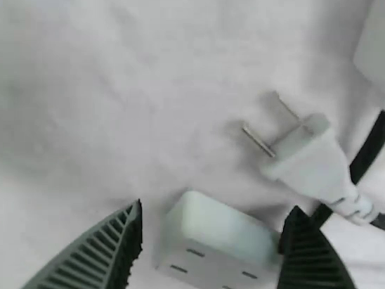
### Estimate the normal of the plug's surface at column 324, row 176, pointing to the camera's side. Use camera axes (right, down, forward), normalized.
x=-0.01, y=0.62, z=-0.78

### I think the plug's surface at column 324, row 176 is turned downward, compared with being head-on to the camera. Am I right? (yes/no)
Yes.

